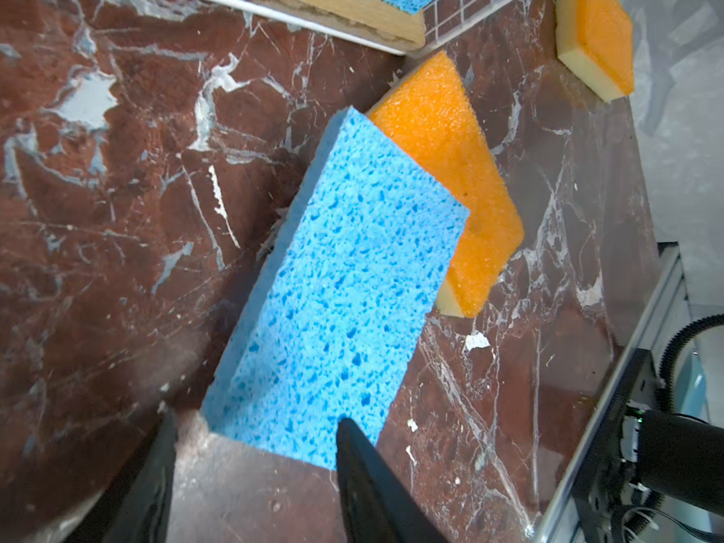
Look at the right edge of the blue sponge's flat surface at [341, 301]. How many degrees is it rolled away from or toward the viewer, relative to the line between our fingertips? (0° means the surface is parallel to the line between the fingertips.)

away by 22°

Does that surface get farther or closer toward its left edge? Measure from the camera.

closer

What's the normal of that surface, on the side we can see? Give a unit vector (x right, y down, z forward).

[0.65, 0.12, -0.75]

